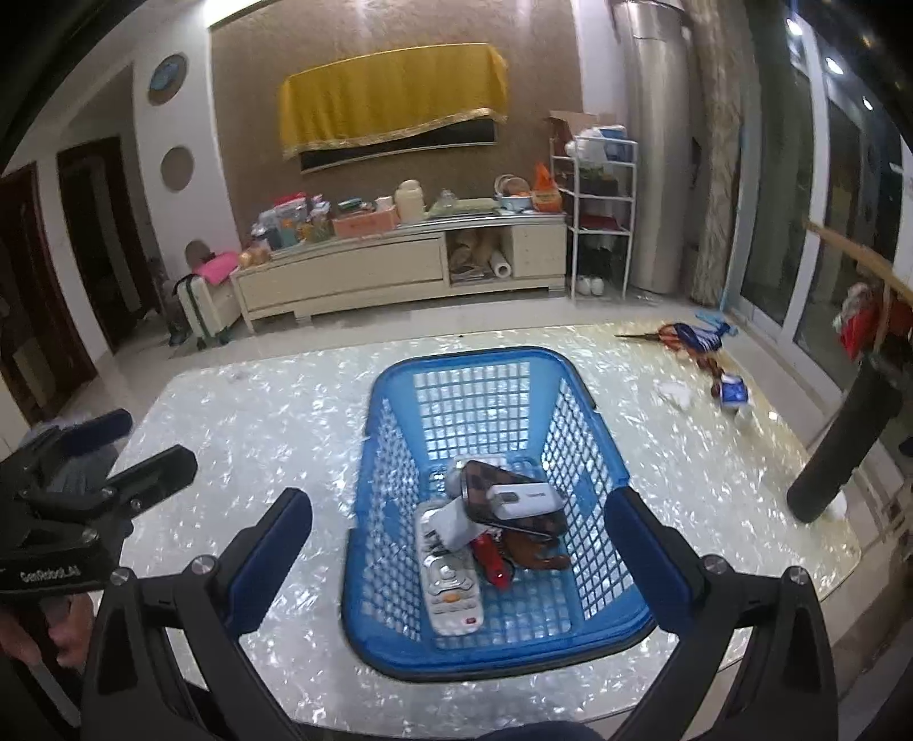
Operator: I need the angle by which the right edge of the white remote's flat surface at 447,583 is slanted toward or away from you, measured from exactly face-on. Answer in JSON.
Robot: {"direction": "toward", "degrees": 4}
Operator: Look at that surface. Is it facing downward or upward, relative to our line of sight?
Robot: up
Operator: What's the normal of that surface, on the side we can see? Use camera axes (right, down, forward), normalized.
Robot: (-0.04, -0.76, -0.65)
